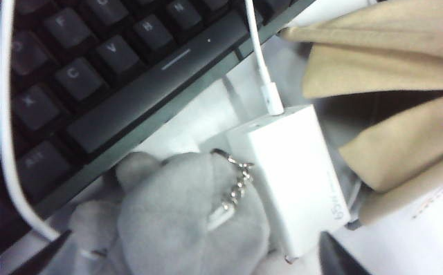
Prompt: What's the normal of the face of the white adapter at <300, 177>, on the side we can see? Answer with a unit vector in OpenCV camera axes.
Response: [0.37, 0.00, -0.93]

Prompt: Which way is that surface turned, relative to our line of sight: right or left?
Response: right

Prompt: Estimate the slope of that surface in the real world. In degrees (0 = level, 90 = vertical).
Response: 5 deg

